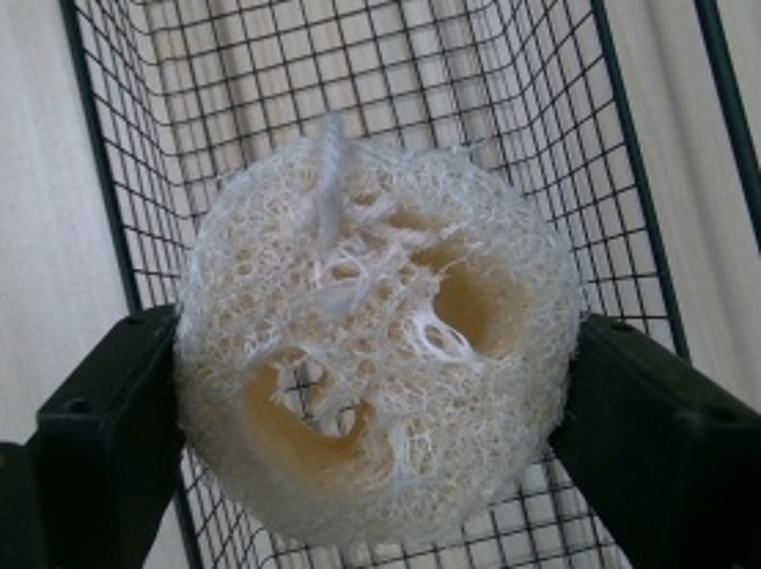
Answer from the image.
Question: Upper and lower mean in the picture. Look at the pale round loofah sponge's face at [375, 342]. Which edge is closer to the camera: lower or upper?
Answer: the upper edge

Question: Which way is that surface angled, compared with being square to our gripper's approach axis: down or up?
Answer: up

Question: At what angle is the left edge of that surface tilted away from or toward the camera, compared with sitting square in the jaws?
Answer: toward the camera by 1°

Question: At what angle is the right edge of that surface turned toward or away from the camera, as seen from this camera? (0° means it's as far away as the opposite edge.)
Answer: away from the camera by 7°

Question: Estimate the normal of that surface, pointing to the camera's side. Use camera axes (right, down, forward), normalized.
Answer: x=0.14, y=0.10, z=-0.99

